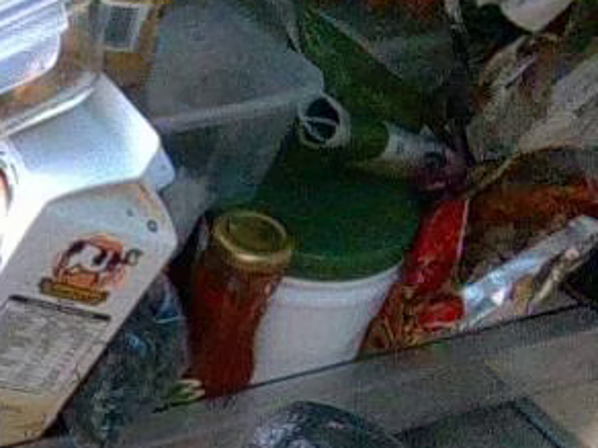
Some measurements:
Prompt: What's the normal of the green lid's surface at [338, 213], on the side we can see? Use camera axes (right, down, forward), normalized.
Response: (0.37, -0.65, -0.66)

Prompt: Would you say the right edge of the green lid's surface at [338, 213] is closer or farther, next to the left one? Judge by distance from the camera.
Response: Farther

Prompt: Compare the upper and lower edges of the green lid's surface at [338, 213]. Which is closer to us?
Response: The lower edge

